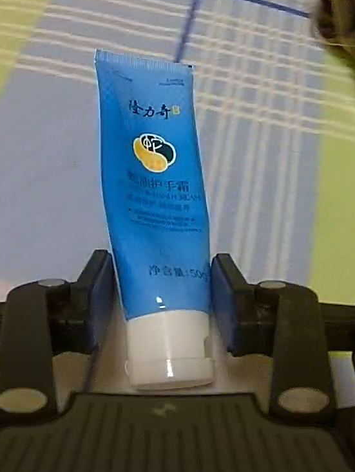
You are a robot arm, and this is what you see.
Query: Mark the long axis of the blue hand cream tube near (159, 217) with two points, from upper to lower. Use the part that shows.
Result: (143, 45) and (175, 388)
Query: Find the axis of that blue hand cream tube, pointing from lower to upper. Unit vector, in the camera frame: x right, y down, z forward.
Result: x=-0.10, y=-0.98, z=0.19
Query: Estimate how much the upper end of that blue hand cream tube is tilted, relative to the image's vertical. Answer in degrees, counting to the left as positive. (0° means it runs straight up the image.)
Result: 5
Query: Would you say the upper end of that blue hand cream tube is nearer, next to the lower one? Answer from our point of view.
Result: No.
